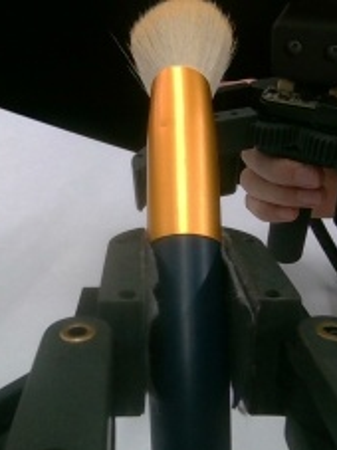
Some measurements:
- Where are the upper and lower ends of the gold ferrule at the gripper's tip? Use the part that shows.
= (182,66) and (181,239)
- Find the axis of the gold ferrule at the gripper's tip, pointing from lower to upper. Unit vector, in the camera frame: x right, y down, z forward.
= [0.02, -0.90, 0.43]
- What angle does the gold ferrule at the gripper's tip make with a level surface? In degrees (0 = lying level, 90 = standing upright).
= 36 degrees
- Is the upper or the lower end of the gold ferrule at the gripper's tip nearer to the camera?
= lower
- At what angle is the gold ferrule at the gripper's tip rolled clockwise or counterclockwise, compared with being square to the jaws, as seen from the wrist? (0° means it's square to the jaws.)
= clockwise by 3 degrees
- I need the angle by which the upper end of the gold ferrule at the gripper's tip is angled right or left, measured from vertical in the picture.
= 0 degrees
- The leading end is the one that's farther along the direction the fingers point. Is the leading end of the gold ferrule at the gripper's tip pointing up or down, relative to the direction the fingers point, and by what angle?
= up by 49 degrees
